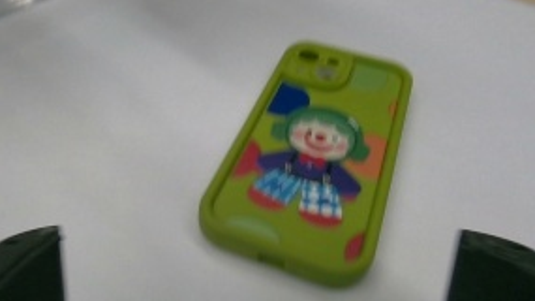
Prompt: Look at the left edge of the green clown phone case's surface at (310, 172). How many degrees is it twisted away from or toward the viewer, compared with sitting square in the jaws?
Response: Away from the viewer by 1 degree.

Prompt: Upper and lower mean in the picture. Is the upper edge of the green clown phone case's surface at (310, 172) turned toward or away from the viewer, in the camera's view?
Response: Away from the viewer.

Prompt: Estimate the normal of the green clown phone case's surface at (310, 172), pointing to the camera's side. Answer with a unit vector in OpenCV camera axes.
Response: [0.09, -0.70, -0.71]

